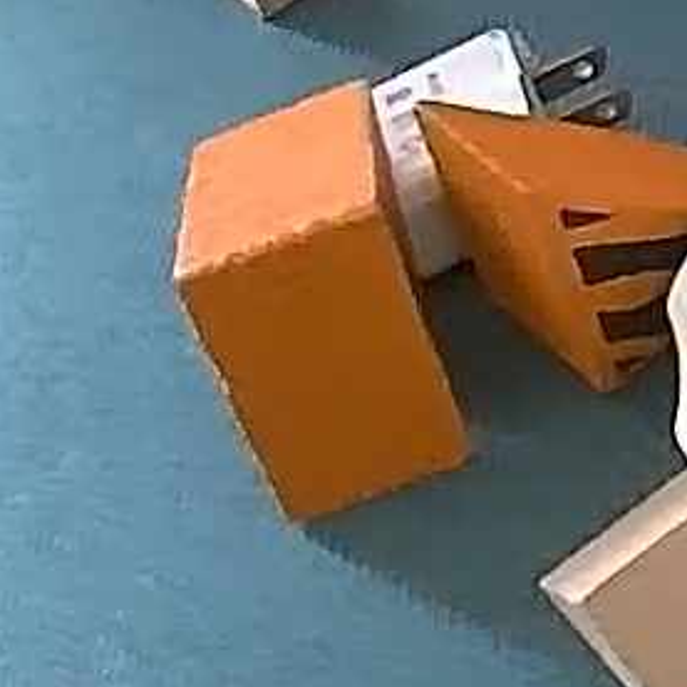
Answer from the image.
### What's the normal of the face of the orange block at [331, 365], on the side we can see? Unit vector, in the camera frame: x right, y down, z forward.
x=-0.03, y=0.53, z=-0.85

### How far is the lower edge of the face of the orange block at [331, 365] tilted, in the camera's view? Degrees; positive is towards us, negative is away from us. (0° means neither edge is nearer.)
-33

